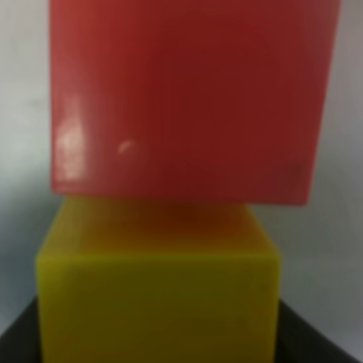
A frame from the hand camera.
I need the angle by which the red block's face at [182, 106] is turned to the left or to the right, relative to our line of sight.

5° to the right

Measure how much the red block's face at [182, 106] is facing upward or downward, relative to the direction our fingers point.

10° upward

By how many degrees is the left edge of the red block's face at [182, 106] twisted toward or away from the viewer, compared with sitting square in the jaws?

2° away from the viewer

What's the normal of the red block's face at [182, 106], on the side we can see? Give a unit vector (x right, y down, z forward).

(0.09, 0.21, -0.97)

